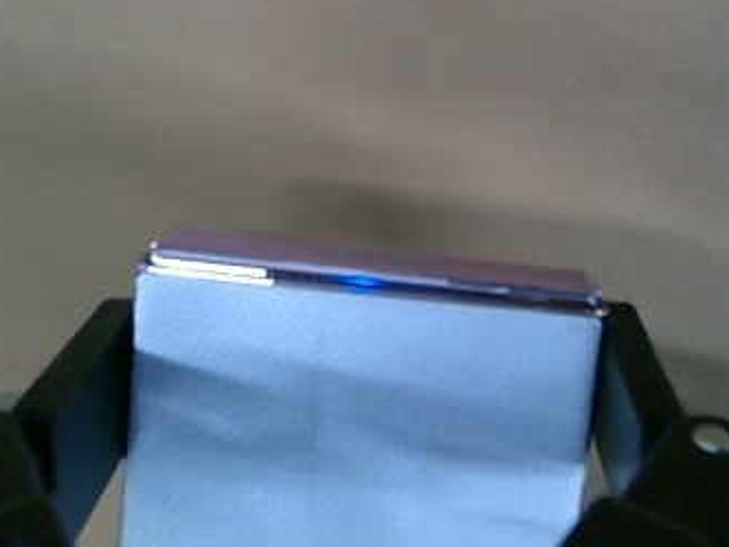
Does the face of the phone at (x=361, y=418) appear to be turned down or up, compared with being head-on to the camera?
Down.
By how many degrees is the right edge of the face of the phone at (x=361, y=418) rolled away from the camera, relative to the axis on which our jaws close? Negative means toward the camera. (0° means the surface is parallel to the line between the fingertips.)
0
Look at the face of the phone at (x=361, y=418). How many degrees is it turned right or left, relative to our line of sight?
Left by 4 degrees.
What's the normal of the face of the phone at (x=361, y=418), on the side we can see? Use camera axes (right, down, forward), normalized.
(-0.07, 0.36, -0.93)
